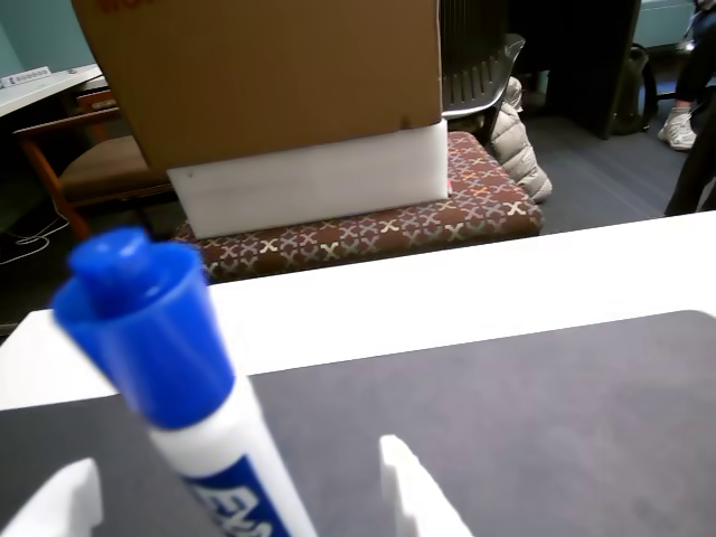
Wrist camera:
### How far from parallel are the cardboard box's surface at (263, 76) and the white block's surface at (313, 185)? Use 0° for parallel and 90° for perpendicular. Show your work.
Normal (right, down, forward): x=0.03, y=0.58, z=-0.82
Other normal: x=0.05, y=0.59, z=-0.81
Result: 1°

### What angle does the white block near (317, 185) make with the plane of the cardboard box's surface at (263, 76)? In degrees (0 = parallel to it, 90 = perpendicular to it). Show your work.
Ends: right (450, 161); left (178, 209)
Axis, left to right (right, down, forward): x=0.99, y=-0.16, z=-0.06
Other normal: x=0.03, y=0.58, z=-0.82
Result: 1°

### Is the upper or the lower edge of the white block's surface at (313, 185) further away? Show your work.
Normal (right, down, forward): x=0.05, y=0.59, z=-0.81
Result: Lower

